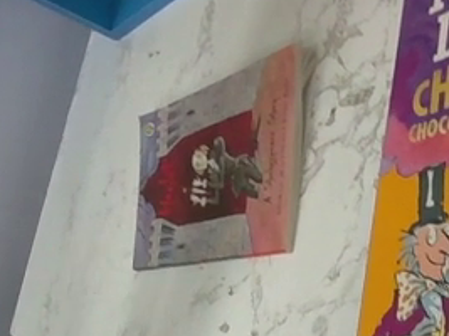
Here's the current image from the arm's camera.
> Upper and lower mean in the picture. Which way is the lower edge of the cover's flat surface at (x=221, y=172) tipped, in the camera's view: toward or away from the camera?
Toward.
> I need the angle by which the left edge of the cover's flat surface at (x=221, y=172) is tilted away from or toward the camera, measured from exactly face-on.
Away by 57°.
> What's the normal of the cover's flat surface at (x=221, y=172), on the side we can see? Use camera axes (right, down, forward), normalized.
(-0.82, -0.20, -0.54)
